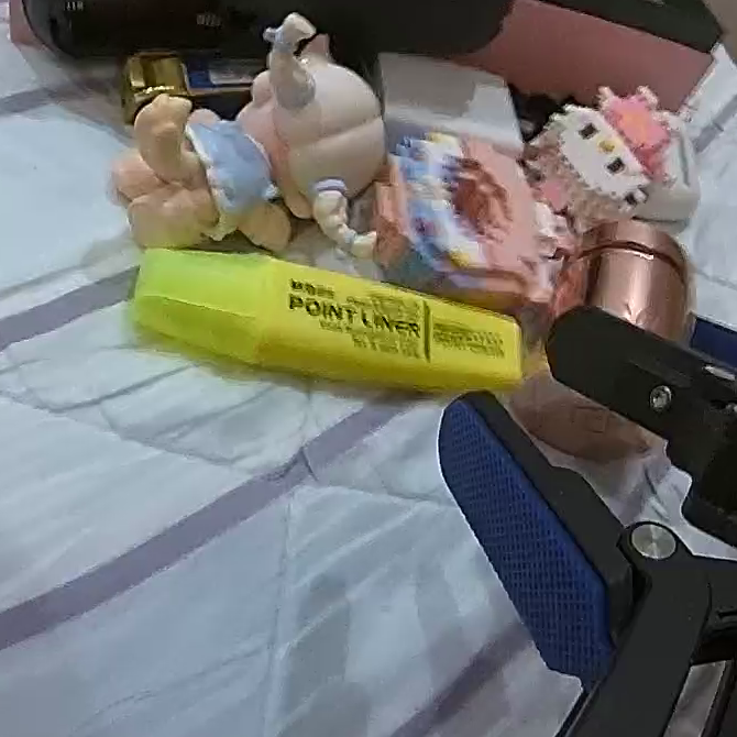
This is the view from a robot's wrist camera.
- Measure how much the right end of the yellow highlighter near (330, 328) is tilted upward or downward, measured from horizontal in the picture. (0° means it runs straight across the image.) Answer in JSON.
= {"direction": "down", "degrees": 10}
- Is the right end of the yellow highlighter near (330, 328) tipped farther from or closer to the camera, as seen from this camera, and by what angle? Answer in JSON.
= {"direction": "farther", "degrees": 20}
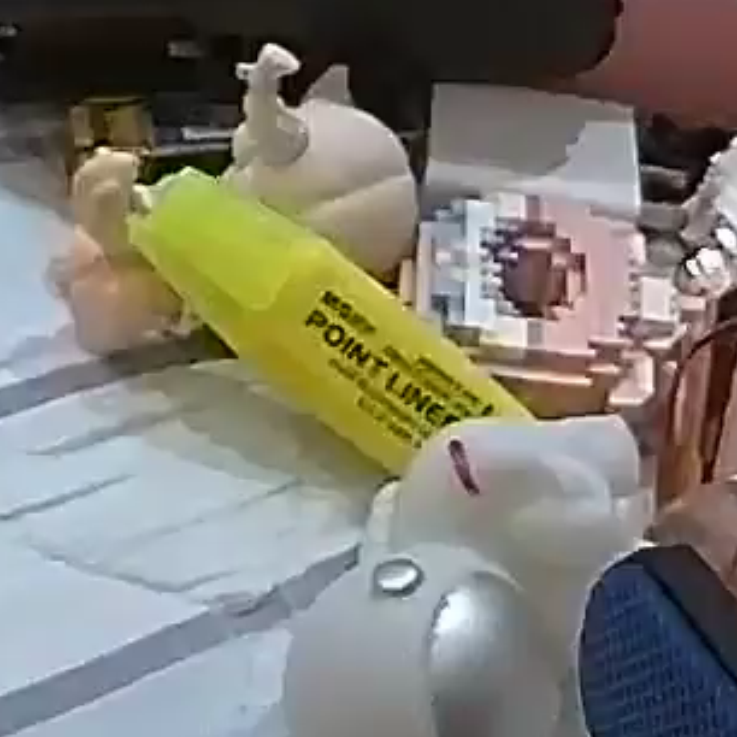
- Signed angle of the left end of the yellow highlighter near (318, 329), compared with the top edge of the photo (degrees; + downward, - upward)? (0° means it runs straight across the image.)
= -38
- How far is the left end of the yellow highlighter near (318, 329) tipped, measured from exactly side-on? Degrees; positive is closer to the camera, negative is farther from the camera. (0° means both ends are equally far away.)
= 2
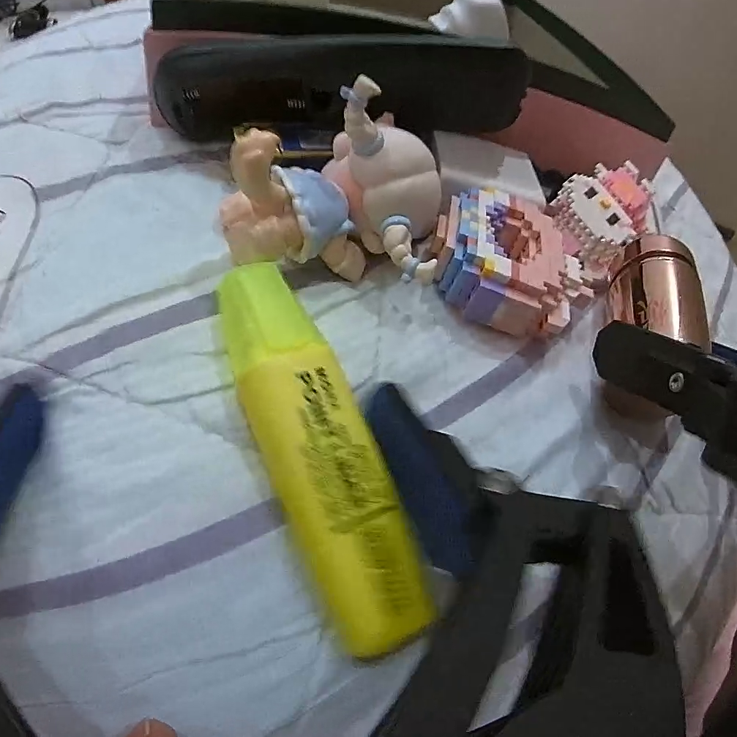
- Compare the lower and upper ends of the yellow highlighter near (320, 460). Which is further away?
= upper
